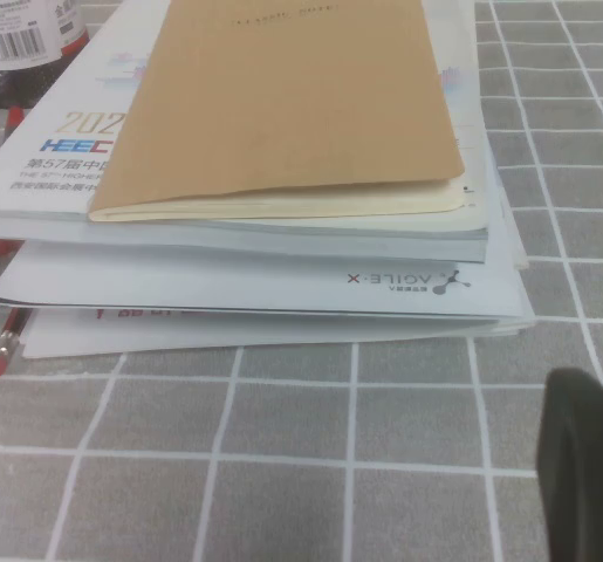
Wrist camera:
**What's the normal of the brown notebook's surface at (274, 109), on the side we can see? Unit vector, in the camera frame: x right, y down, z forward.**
(-0.10, -0.69, -0.72)

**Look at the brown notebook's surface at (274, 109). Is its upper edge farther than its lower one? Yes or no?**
Yes.

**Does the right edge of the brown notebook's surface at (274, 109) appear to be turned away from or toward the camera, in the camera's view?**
Toward.

